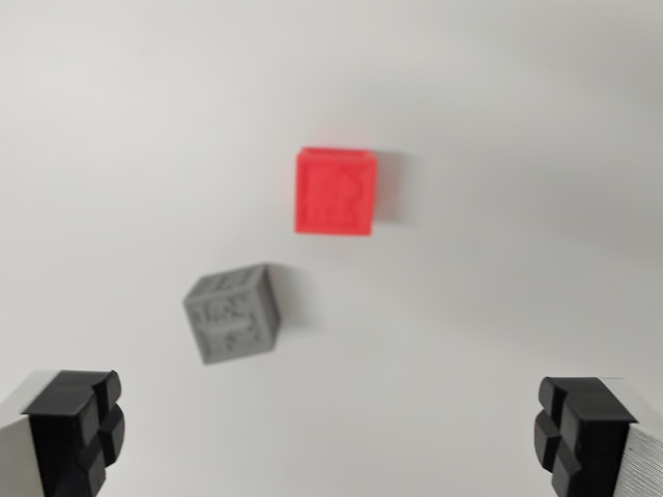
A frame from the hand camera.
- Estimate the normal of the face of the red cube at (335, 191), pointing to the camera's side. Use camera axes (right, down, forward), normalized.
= (0.04, 0.26, -0.97)
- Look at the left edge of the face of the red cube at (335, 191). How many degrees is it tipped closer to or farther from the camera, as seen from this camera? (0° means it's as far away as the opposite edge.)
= 3 degrees closer.
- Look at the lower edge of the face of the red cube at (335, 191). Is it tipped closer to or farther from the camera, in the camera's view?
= Farther.
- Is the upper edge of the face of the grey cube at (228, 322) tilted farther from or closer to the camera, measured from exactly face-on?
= Closer.
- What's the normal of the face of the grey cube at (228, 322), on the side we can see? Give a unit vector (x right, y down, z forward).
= (-0.05, 0.24, -0.97)
